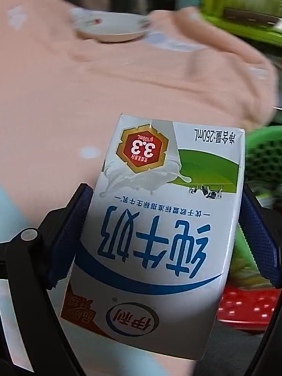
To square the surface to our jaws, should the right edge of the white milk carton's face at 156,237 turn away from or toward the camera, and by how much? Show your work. Normal (right, down, forward): [-0.20, -0.29, -0.94]
Line between the fingertips: [1.00, 0.02, -0.08]
Result: Turn it 7° away from the camera
